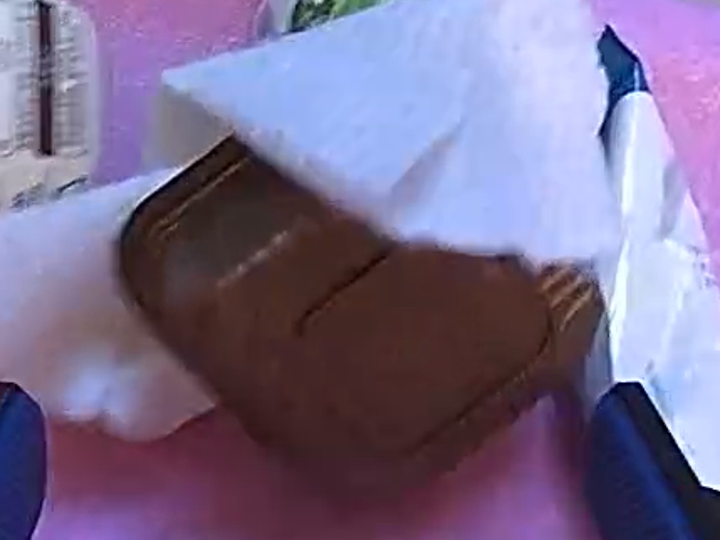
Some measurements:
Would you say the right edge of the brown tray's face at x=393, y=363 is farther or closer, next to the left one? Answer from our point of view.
farther
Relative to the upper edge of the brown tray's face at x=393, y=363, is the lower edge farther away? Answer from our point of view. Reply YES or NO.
YES
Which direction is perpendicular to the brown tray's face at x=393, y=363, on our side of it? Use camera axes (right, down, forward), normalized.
x=0.26, y=0.44, z=-0.86
